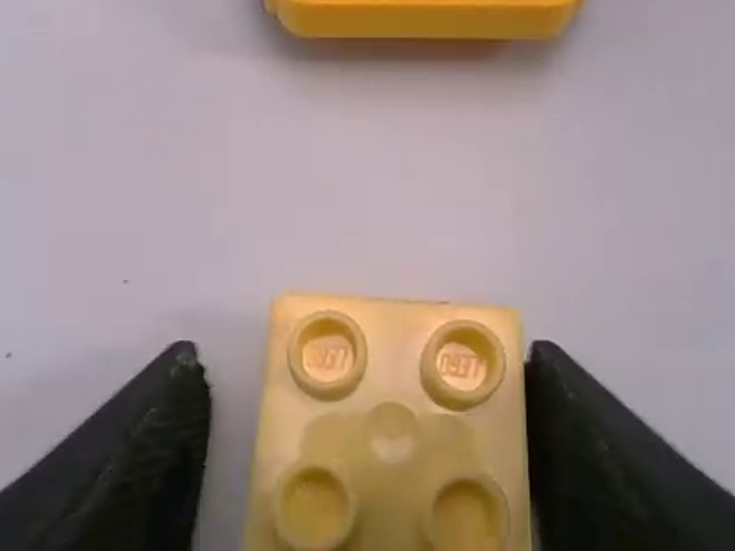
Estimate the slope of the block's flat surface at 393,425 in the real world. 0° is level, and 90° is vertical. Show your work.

Normal (right, down, forward): [-0.03, -0.24, -0.97]
Up: [0.03, -0.28, -0.96]
Result: 4 degrees

